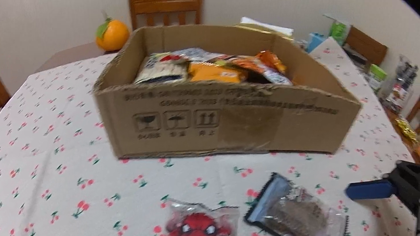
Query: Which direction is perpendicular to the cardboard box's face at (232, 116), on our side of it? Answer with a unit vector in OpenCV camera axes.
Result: x=0.14, y=0.61, z=-0.78
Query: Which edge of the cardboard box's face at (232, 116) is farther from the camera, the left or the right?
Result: right
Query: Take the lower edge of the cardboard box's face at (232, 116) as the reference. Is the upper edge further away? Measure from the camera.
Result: no
